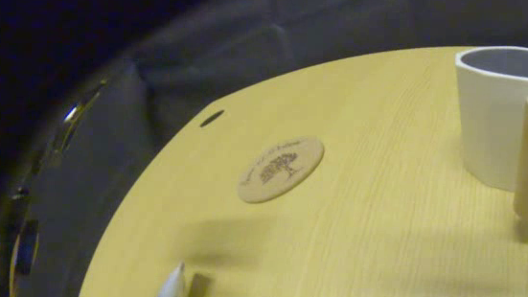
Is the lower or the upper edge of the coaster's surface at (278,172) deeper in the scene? the upper edge
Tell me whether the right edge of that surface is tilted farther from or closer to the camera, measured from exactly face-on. closer to the camera
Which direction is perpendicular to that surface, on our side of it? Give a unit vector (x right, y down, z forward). x=-0.53, y=-0.71, z=-0.46
